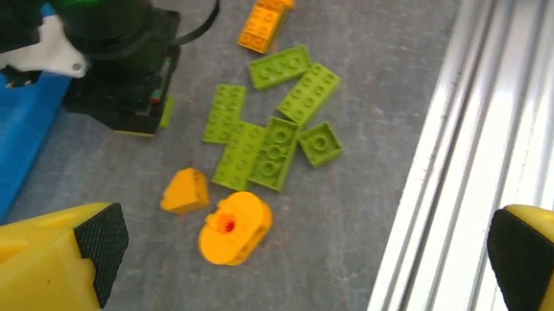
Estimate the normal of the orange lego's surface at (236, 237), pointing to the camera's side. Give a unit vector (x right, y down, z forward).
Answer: (-0.22, -0.27, -0.94)
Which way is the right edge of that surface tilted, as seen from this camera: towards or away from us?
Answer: towards
